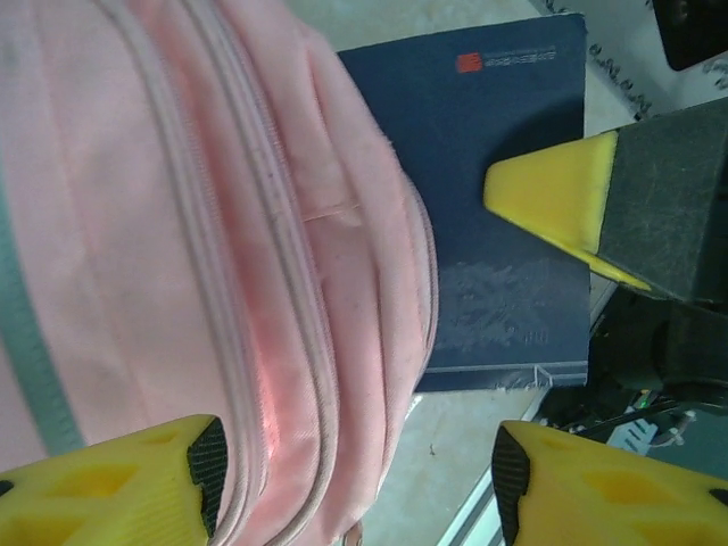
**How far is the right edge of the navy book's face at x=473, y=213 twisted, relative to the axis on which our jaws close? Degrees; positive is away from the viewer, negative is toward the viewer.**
-8

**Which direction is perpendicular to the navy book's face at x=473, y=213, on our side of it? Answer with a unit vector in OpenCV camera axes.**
[-0.14, 0.20, -0.97]

